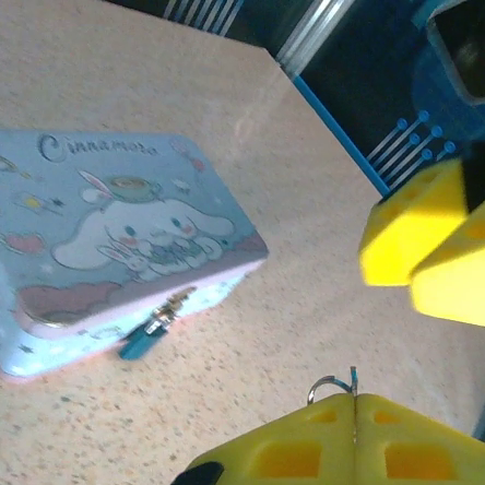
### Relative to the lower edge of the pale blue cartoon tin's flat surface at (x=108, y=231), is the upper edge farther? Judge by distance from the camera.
Yes.

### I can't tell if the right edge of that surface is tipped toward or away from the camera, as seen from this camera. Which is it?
Away.

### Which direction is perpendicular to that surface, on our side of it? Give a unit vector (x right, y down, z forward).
(0.50, -0.59, -0.63)

